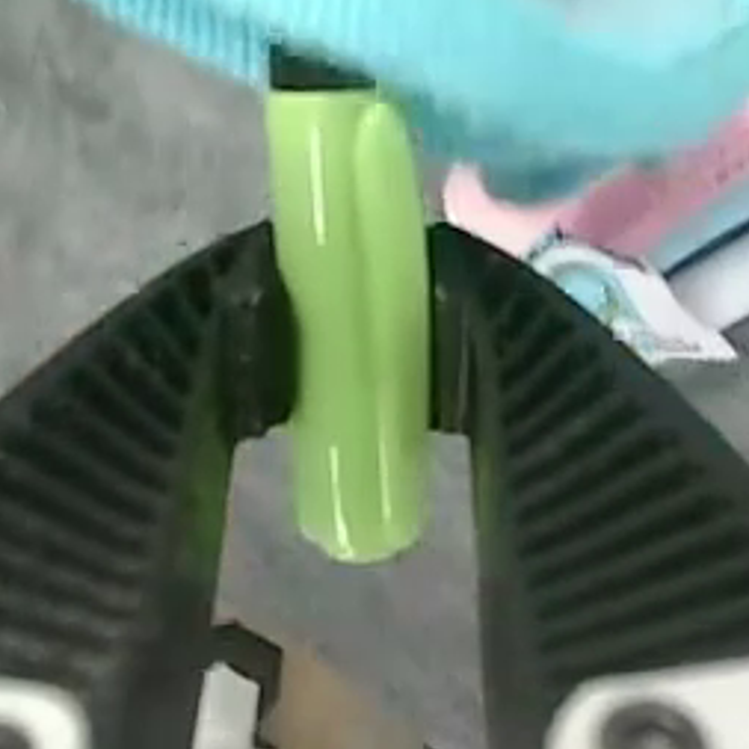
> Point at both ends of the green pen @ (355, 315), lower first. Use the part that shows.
(366, 562) and (345, 84)
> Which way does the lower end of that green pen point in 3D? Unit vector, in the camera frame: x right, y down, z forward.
(0.05, 0.92, 0.38)
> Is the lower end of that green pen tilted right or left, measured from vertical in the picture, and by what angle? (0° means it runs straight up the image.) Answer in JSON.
{"direction": "right", "degrees": 3}
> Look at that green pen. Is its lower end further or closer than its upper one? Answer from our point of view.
further
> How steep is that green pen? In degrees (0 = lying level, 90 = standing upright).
13°
